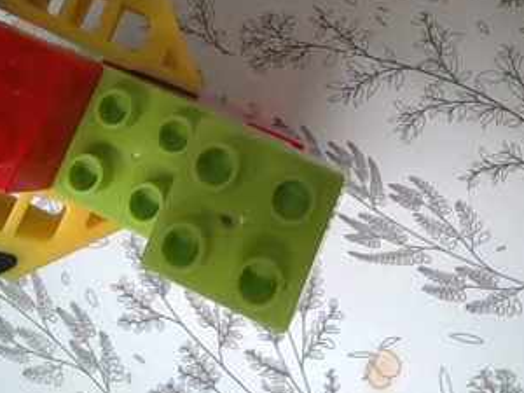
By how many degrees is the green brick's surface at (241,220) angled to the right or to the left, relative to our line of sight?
left by 7°
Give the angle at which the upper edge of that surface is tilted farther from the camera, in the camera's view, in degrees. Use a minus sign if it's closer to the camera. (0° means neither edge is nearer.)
-7
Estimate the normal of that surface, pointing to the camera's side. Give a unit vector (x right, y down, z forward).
(-0.09, 0.09, -0.99)
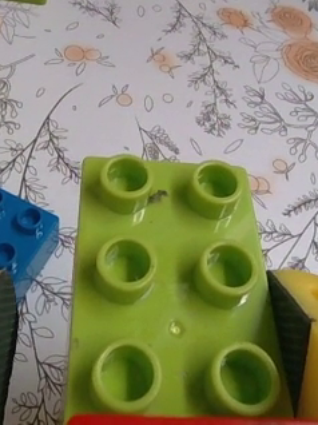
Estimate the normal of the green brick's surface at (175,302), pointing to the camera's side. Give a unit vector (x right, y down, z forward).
(0.18, -0.52, -0.84)
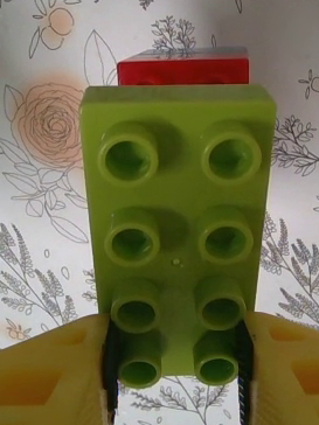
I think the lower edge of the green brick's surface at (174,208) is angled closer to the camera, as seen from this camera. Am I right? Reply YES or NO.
NO
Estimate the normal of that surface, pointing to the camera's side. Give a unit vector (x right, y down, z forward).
(-0.02, 0.50, -0.86)
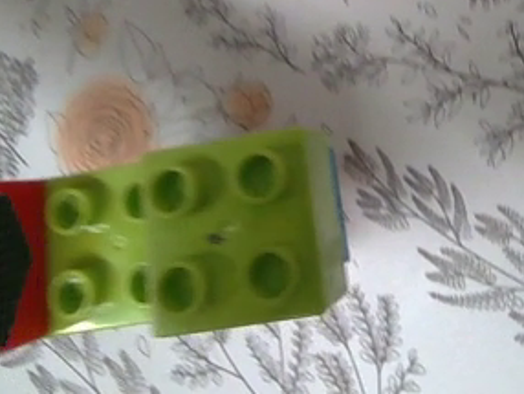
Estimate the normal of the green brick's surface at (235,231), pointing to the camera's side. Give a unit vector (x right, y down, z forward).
(-0.21, -0.07, -0.97)
